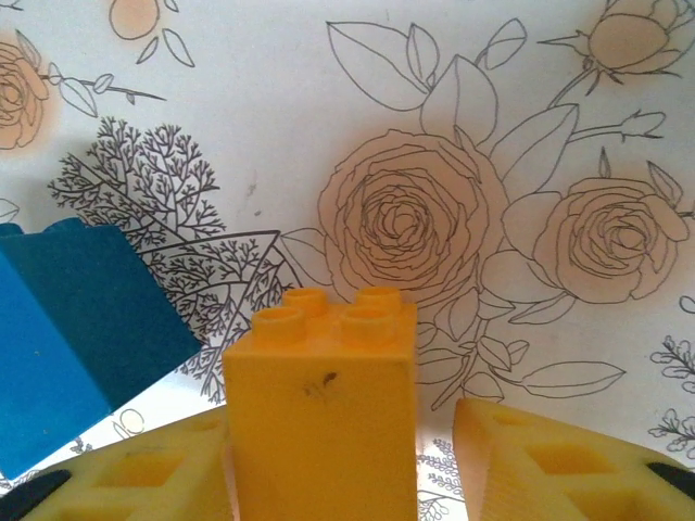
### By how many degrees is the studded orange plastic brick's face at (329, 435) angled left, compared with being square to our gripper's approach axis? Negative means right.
11

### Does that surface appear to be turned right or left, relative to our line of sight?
Left

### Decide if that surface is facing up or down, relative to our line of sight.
Down

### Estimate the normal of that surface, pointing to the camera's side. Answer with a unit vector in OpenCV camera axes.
(-0.18, 0.17, -0.97)

